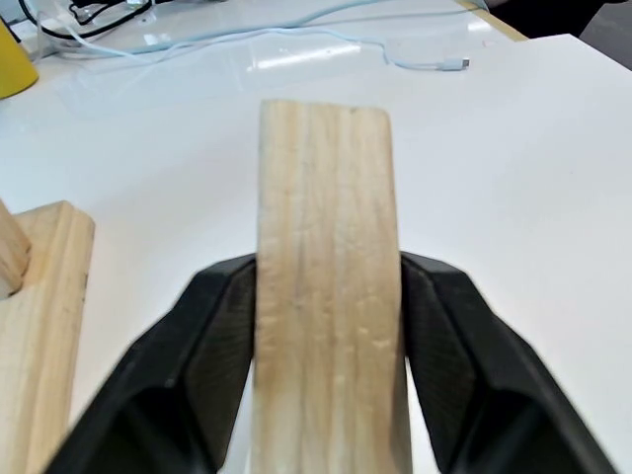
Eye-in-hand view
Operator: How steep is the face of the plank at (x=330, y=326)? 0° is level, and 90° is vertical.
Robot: 23°.
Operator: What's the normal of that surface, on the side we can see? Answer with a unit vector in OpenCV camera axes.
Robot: [-0.03, -0.27, -0.96]
